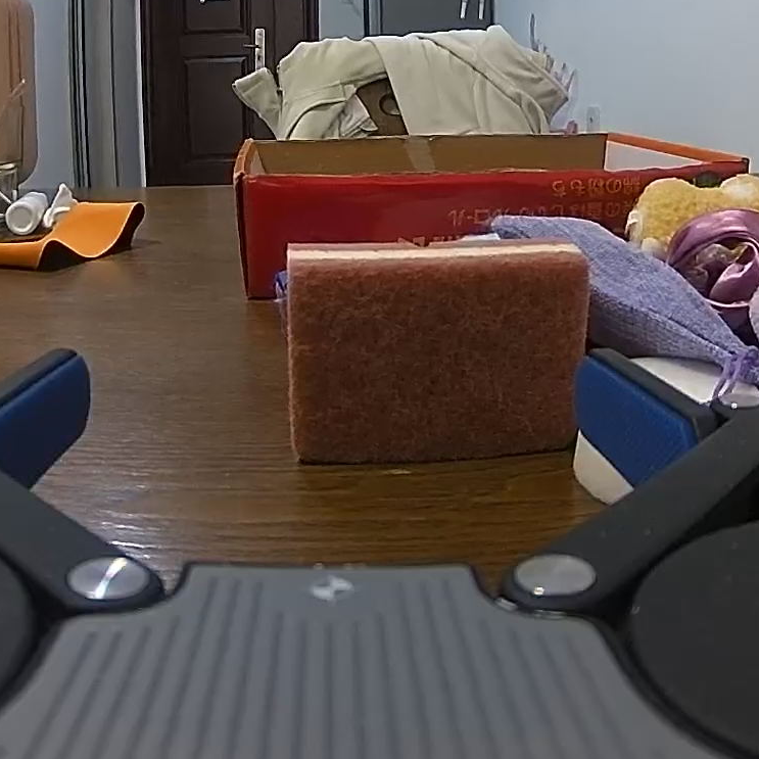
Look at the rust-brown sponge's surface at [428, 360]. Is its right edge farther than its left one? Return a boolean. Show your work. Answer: Normal (right, down, forward): (0.08, 0.35, -0.93)
Result: true
